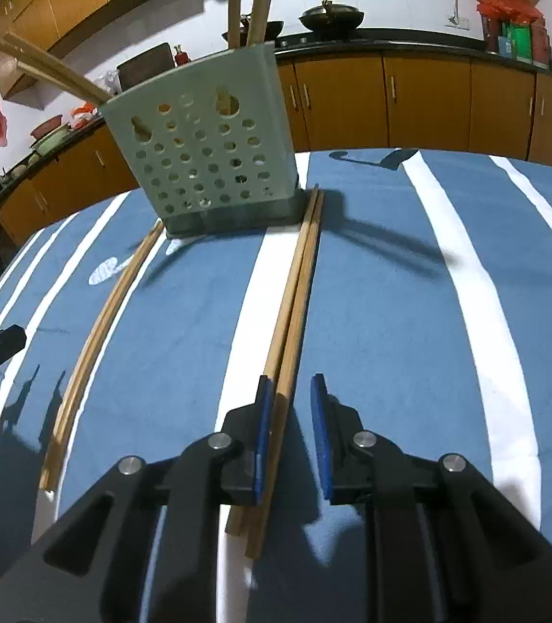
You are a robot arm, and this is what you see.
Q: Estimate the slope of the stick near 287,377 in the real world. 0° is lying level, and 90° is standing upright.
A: 1°.
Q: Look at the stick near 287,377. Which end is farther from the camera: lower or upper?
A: The upper end.
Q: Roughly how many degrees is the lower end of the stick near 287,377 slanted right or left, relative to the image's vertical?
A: 10° left.
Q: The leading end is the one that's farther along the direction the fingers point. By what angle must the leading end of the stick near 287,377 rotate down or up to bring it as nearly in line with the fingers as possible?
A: Turn it 39° down.
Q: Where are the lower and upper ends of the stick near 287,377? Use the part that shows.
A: 252,558 and 320,192
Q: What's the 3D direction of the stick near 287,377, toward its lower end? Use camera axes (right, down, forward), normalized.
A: (-0.19, 0.79, -0.58)
